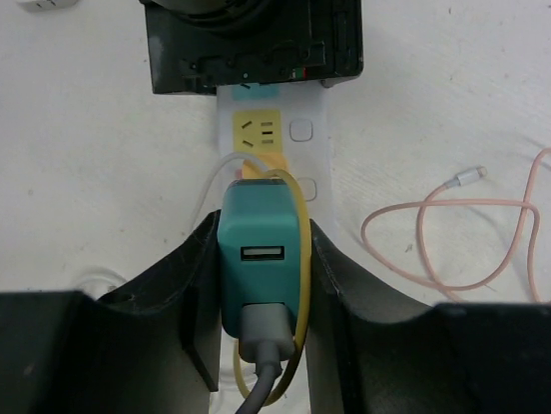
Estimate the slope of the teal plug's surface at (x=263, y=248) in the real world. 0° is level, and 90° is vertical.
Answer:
13°
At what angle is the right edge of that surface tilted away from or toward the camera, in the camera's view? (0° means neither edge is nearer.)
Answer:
2° away
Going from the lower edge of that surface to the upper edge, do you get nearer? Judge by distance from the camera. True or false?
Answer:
true
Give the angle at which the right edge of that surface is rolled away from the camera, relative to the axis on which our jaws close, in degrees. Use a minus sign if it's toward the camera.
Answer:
3
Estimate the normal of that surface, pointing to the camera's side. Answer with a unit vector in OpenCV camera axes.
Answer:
x=0.07, y=0.15, z=-0.99
